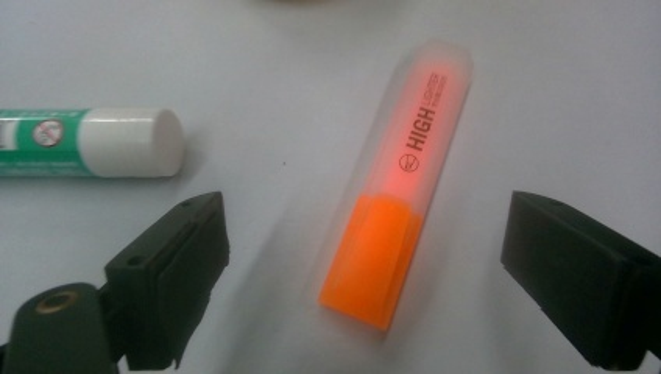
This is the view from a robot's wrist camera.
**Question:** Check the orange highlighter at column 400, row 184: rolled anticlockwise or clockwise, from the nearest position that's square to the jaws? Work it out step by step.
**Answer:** Ends: upper column 450, row 44; lower column 351, row 316
Axis, lower to upper (right, down, forward): [0.38, -0.85, 0.36]
Fingers: [0.00, -0.32, 0.95]
Result: Clockwise.

